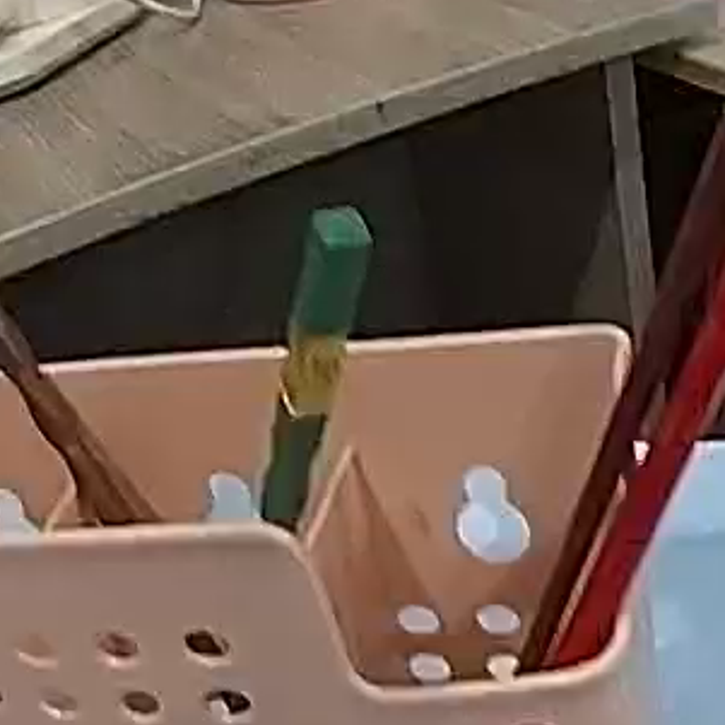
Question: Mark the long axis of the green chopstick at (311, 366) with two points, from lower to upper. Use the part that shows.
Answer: (277, 525) and (348, 207)

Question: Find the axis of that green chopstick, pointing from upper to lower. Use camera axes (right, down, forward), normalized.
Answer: [-0.17, 0.67, 0.72]

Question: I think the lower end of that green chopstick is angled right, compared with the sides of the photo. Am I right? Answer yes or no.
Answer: No.

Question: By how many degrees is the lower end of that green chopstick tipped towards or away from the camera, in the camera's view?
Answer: 47 deg away.

